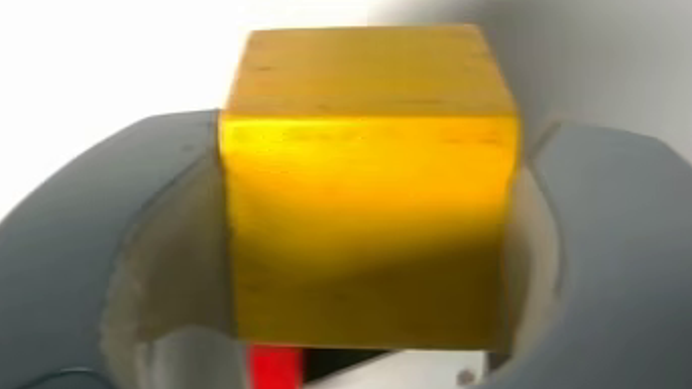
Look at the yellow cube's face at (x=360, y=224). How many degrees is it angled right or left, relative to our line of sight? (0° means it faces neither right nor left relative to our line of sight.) 1° left
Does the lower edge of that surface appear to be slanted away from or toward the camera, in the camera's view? Away
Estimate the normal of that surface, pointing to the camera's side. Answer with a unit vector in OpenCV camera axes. (-0.03, 0.45, -0.89)
